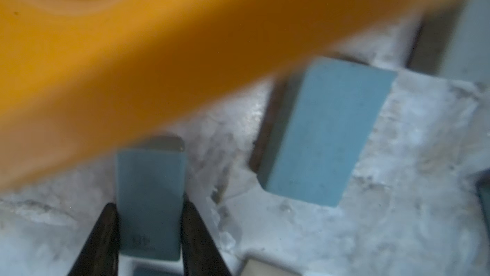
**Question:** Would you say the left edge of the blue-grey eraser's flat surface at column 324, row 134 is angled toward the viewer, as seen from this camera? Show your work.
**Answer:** Normal (right, down, forward): (0.22, 0.44, -0.87)
Result: Yes

